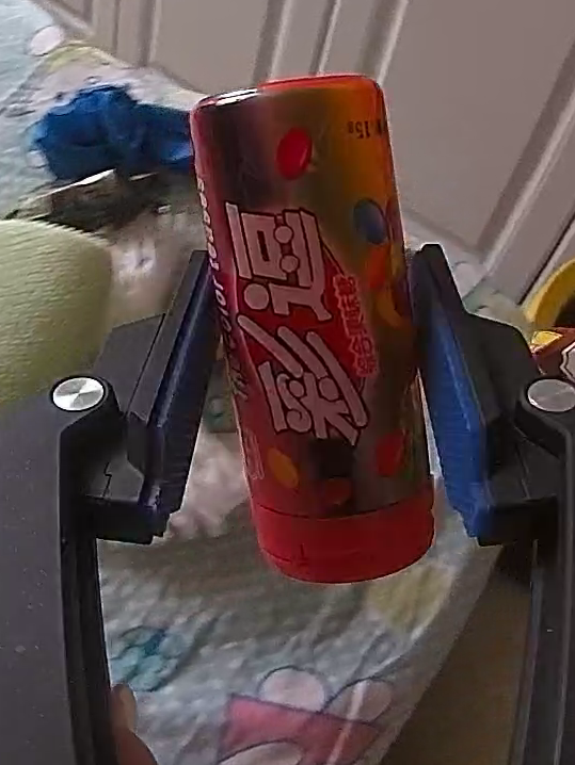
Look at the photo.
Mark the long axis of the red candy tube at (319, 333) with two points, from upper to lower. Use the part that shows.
(291, 78) and (347, 584)

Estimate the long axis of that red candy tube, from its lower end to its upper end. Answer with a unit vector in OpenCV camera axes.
x=-0.11, y=-0.96, z=-0.27

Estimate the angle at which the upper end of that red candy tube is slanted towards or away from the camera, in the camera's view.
13 degrees towards the camera

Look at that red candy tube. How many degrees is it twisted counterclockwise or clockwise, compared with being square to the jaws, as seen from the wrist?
7 degrees counterclockwise

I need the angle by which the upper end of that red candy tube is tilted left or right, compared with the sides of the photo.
6 degrees left

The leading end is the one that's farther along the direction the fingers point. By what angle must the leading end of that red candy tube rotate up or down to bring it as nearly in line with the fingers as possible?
turn it 67 degrees down

